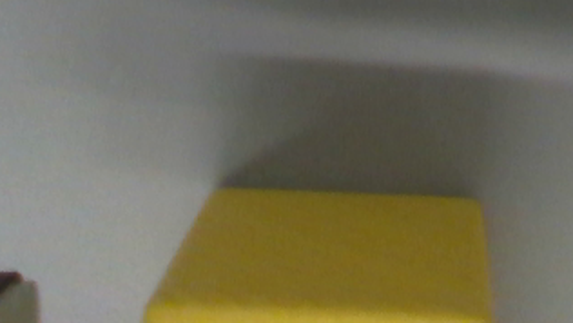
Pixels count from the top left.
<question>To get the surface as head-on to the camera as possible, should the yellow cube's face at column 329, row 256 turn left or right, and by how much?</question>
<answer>turn it 6° left</answer>
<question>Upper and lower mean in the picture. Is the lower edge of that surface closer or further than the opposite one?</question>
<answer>closer</answer>
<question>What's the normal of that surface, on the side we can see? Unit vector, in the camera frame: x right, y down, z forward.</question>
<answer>x=0.03, y=-0.96, z=-0.29</answer>
